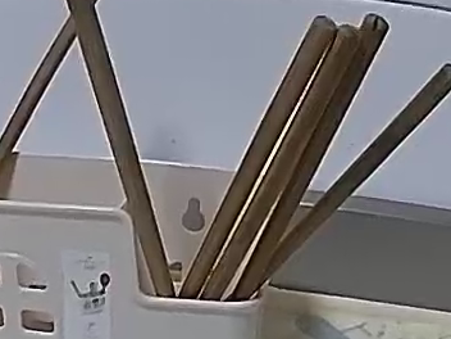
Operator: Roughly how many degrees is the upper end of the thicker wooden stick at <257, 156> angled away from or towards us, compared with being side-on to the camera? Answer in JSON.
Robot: {"direction": "towards", "degrees": 40}
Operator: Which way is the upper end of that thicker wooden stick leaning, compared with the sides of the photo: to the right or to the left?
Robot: Right.
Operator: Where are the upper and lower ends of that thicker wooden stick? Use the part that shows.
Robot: <327, 17> and <185, 296>
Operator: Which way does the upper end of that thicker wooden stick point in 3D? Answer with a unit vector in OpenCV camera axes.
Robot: x=0.33, y=-0.69, z=-0.65
